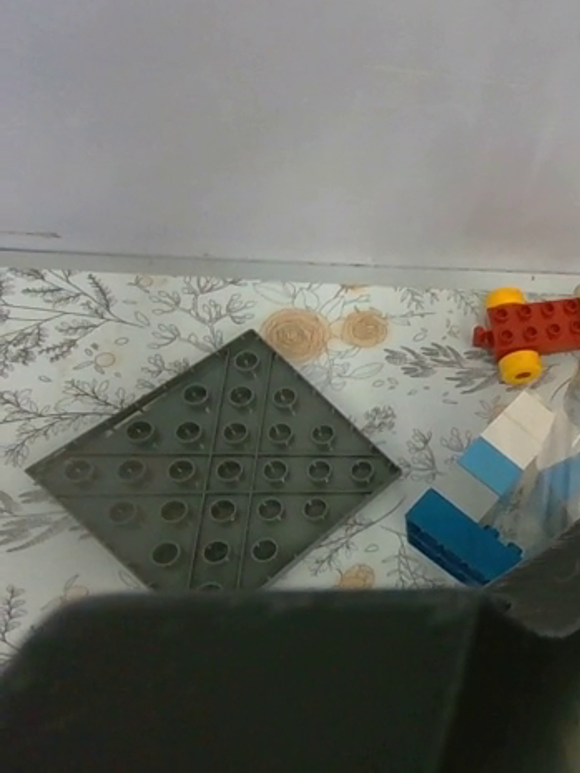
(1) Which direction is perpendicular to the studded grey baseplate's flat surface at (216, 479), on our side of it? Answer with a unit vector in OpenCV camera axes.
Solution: (-0.14, -0.38, -0.91)
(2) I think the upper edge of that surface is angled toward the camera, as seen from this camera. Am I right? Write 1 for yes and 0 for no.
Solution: 0
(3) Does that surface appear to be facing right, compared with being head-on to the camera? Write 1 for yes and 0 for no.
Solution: 0
